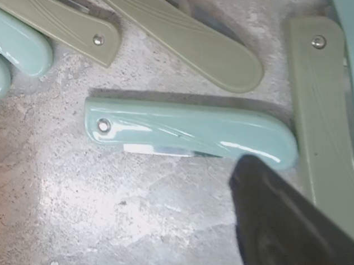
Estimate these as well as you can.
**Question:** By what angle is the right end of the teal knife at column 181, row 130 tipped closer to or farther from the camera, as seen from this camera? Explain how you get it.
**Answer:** Ends: right column 296, row 140; left column 83, row 121
Axis, left to right (right, down, forward): [1.00, 0.02, -0.02]
Result: closer to the camera by 1 degree

